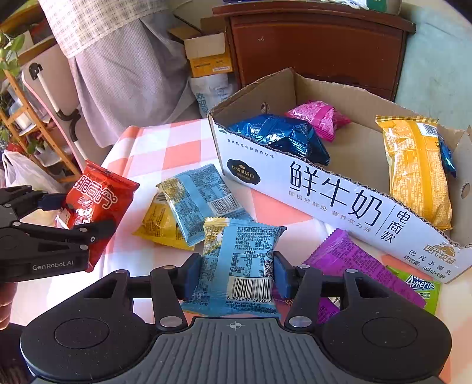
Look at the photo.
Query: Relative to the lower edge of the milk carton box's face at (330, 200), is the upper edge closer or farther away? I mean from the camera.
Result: closer
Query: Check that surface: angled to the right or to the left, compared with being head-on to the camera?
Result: left
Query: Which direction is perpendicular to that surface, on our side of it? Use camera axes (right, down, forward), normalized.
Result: x=-0.60, y=0.67, z=-0.44
